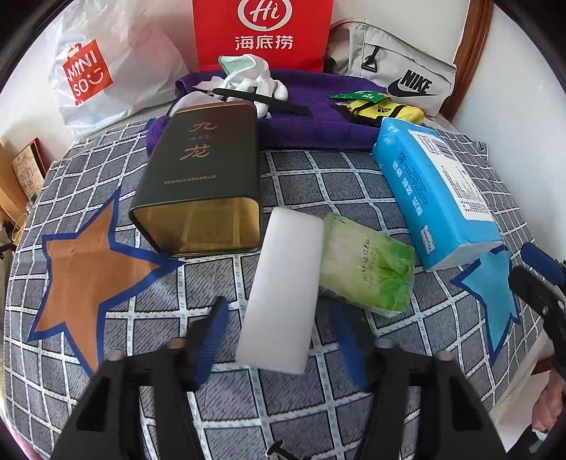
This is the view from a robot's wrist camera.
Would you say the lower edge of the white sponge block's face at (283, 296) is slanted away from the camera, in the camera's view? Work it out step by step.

Normal (right, down, forward): (0.10, -0.50, -0.86)
Result: nope

